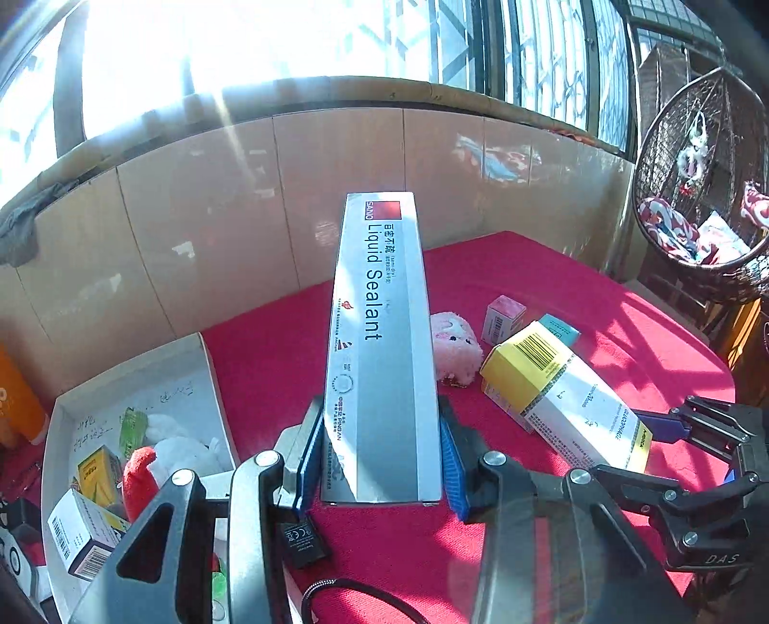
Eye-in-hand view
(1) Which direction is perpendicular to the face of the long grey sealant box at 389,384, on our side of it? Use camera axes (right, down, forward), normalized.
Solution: [-0.01, -0.59, -0.81]
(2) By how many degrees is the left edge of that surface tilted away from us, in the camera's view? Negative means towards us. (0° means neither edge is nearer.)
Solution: 0
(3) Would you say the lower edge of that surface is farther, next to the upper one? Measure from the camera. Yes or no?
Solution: No.
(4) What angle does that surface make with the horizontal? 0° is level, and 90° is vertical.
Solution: 17 degrees.
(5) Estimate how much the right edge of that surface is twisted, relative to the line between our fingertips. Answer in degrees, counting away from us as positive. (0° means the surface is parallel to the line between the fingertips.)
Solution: -2
